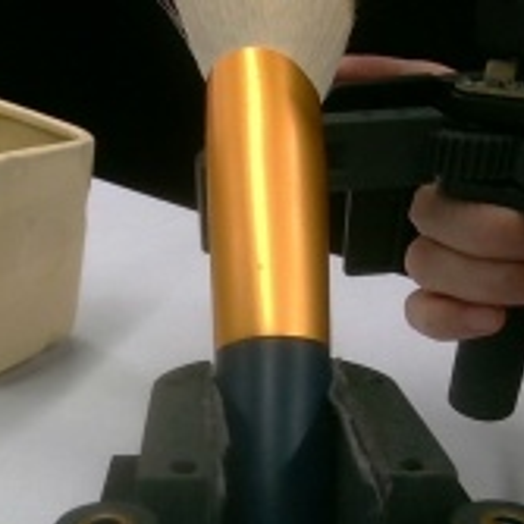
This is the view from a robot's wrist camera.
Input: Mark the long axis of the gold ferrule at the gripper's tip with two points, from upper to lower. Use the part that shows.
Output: [258, 46] and [277, 344]
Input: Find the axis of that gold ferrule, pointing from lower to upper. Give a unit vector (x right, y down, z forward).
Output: [-0.06, -0.94, 0.34]
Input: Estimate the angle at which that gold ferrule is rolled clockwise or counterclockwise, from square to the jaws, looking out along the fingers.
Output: 3° counterclockwise
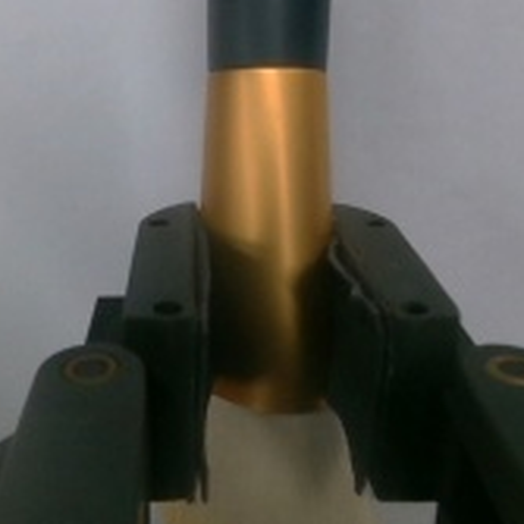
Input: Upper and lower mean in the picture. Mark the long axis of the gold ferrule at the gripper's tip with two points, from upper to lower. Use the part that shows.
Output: [265, 69] and [270, 412]
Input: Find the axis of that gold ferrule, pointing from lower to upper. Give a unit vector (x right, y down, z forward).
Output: [-0.01, -0.98, -0.18]
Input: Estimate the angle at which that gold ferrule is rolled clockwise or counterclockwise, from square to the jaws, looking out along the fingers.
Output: 2° counterclockwise
